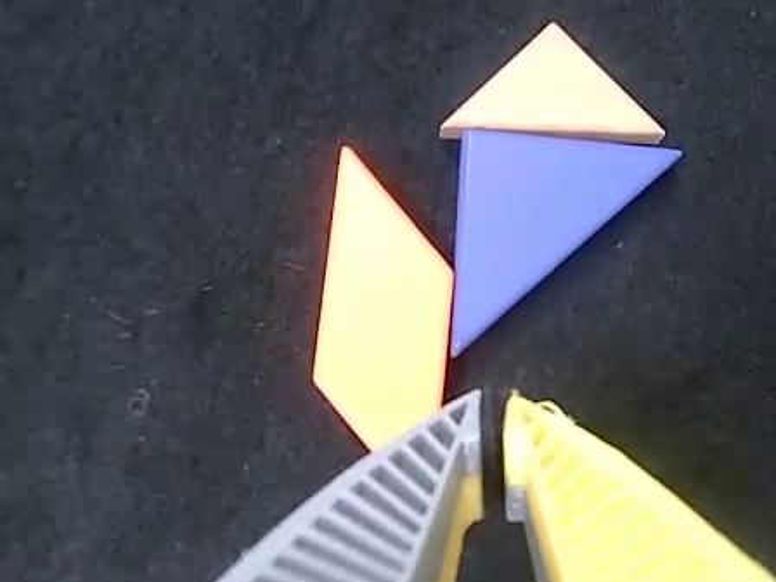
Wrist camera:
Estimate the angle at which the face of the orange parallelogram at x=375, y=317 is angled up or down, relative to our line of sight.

Up by 1°

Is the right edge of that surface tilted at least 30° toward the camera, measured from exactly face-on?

No

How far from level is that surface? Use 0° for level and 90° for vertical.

13°

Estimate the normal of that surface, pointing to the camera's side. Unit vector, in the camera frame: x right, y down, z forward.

x=-0.26, y=-0.06, z=-0.97

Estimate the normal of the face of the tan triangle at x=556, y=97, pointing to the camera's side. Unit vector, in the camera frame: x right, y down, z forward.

x=-0.08, y=-0.13, z=-0.99

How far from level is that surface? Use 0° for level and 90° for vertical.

3°

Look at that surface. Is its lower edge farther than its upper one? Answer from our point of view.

No

